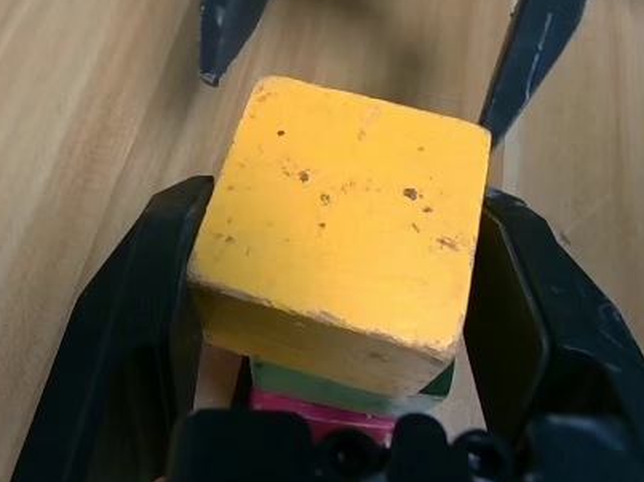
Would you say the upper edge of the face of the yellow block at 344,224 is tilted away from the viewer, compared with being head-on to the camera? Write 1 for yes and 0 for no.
1
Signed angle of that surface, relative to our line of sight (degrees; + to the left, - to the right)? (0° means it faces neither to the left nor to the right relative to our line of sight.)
-4
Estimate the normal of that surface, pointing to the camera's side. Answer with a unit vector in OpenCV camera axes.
(0.03, -0.37, -0.93)
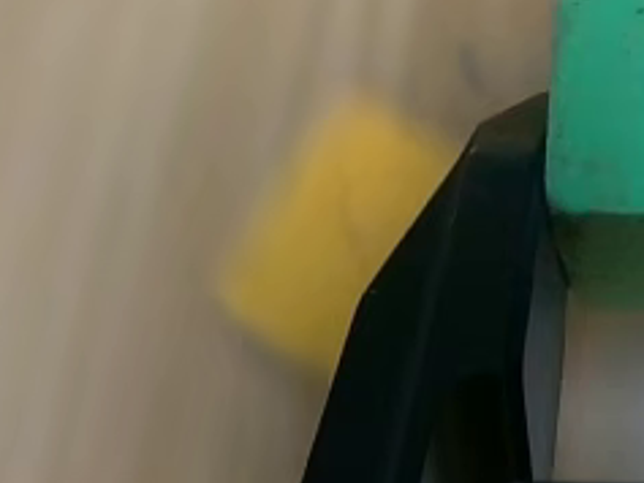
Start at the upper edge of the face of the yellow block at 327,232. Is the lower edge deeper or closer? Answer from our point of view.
closer
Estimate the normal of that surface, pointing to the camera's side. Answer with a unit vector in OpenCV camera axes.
(-0.26, -0.22, -0.94)
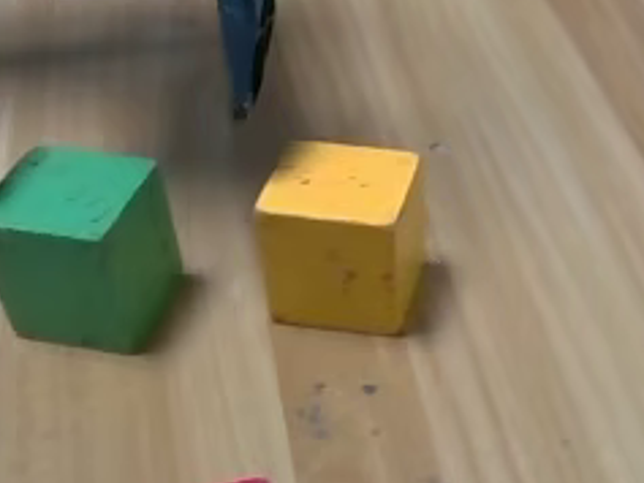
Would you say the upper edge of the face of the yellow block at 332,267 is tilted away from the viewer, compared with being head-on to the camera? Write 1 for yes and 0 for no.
0
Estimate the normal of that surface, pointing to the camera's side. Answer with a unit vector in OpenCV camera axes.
(-0.27, 0.54, -0.80)
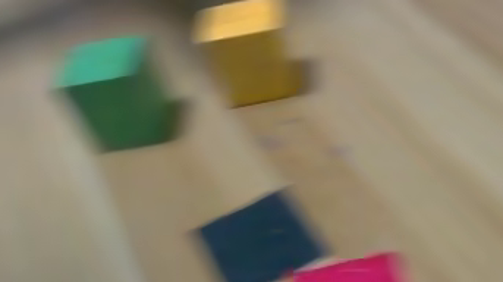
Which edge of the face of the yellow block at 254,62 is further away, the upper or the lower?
lower
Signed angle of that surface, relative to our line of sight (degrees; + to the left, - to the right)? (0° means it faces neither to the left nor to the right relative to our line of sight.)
6
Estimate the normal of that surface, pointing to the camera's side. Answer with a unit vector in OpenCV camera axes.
(-0.09, 0.57, -0.82)
